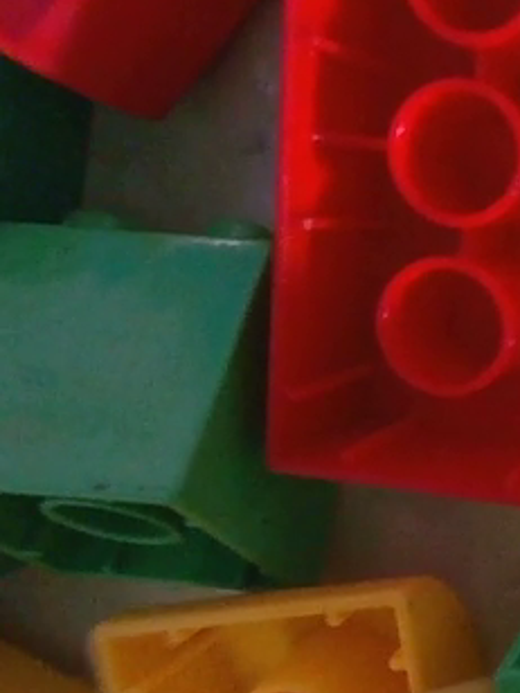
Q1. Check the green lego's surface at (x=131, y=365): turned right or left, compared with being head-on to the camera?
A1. left

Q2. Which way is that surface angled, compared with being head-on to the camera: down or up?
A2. up

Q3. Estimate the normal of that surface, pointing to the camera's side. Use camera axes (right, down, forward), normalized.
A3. [-0.38, -0.48, -0.79]

